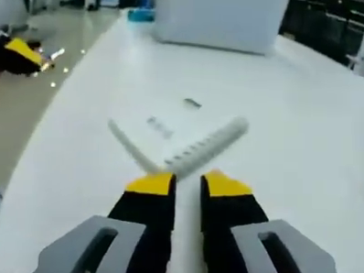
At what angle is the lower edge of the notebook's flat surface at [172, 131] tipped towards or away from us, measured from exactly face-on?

Towards us by 52 deg.

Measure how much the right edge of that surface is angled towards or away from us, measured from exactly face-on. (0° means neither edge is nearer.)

Away from us by 7 deg.

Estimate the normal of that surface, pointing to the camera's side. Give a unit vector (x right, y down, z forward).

(0.10, -0.77, -0.63)

